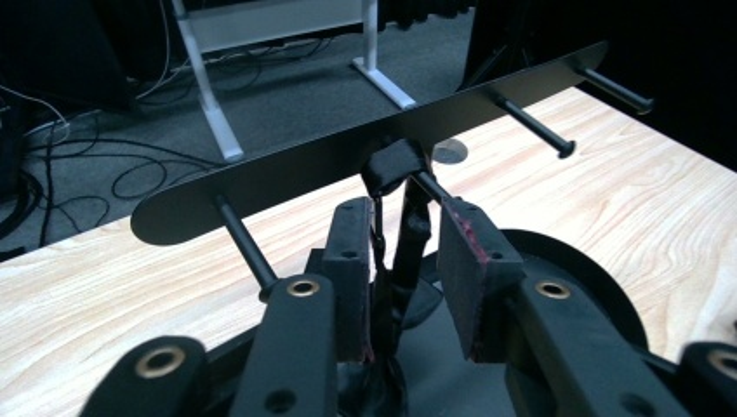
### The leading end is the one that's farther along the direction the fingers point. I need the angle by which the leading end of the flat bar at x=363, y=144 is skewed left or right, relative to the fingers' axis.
58° right

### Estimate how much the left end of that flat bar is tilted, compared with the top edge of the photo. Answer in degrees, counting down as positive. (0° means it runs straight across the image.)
20

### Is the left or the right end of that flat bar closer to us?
left

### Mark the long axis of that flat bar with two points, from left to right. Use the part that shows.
x=131, y=228 and x=607, y=58

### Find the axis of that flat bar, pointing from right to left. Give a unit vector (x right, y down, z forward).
(-0.83, 0.37, -0.42)

